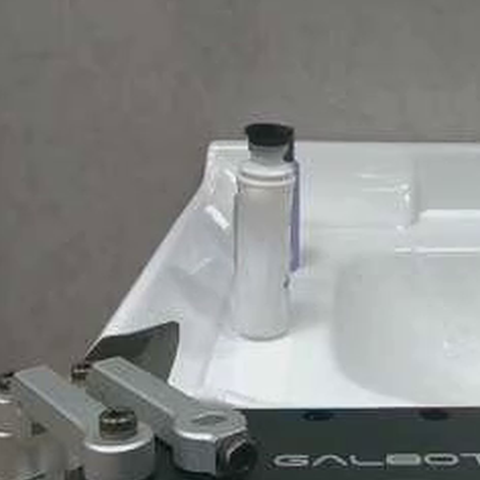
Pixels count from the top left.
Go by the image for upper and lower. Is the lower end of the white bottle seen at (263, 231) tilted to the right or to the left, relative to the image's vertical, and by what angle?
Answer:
4° to the left
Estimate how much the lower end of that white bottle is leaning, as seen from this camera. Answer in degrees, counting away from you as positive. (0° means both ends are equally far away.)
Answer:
18
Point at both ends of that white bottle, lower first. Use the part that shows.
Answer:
(256, 338) and (269, 127)
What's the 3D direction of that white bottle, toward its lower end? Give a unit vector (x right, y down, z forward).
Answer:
x=-0.05, y=0.95, z=0.32
